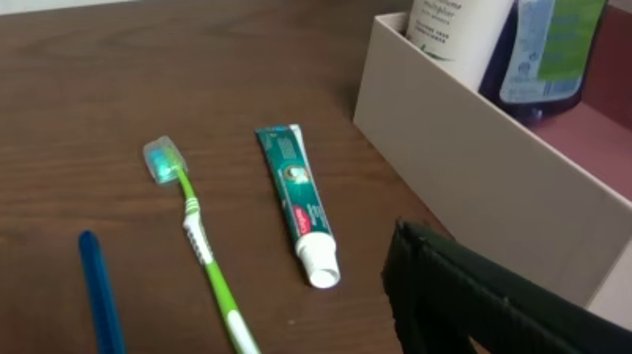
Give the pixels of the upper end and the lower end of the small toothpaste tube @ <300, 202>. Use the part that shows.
<274, 124> and <329, 287>

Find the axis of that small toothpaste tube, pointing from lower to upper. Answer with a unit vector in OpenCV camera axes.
x=-0.24, y=-0.67, z=0.70

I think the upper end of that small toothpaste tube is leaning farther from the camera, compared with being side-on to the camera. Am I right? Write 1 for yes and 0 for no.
1

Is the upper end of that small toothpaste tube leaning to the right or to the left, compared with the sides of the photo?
to the left

